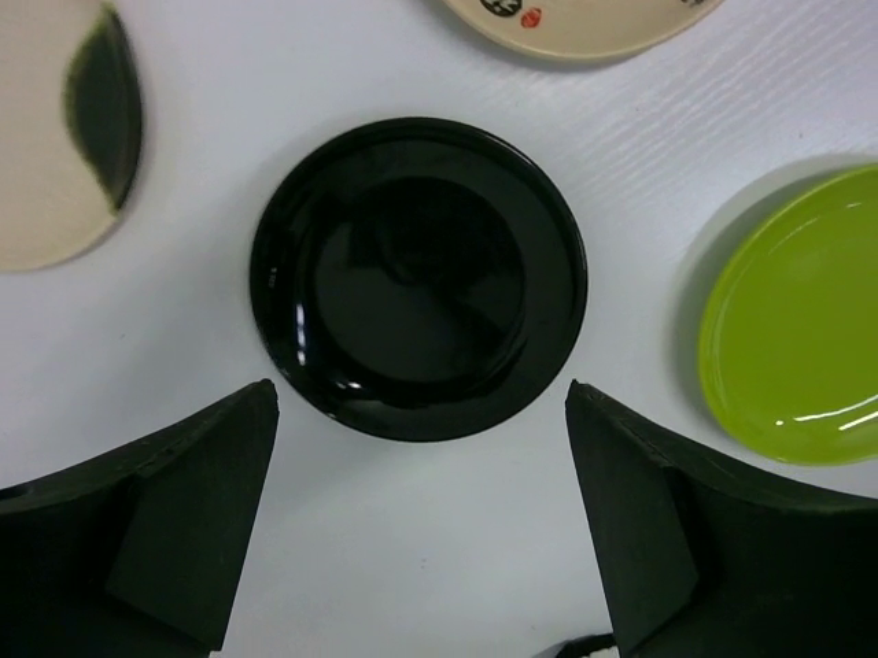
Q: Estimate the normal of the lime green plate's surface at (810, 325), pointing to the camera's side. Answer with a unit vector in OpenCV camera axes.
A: x=0.01, y=0.37, z=-0.93
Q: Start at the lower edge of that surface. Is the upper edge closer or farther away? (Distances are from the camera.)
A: Closer
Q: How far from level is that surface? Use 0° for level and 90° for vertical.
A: 1 degree
